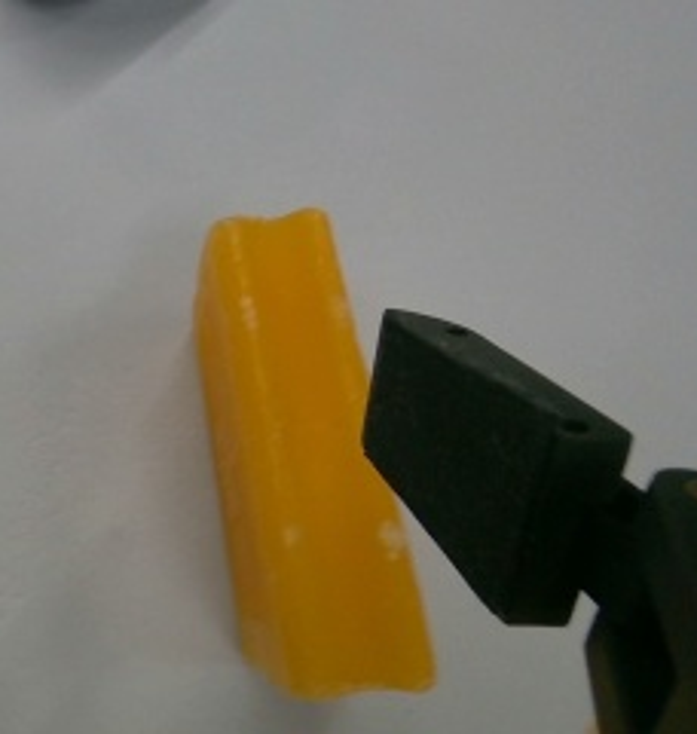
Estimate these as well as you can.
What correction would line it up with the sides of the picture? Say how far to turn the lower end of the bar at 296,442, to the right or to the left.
turn it 9° left

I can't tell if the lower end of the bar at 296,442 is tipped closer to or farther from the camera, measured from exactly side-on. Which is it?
closer

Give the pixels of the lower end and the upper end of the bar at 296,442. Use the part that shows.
337,696 and 259,211

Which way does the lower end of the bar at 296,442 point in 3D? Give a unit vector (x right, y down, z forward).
(0.17, 0.96, -0.22)

